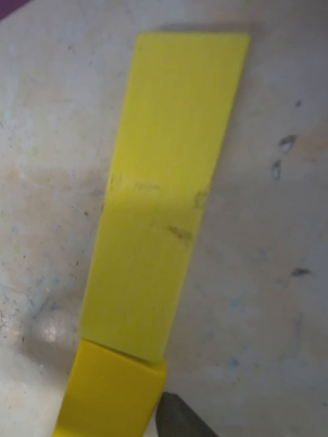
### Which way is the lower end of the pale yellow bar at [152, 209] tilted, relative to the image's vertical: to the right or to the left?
To the left.

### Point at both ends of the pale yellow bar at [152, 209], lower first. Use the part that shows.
[120, 351] and [193, 32]

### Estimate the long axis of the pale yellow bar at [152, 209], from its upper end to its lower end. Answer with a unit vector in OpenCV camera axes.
x=-0.21, y=0.98, z=0.01

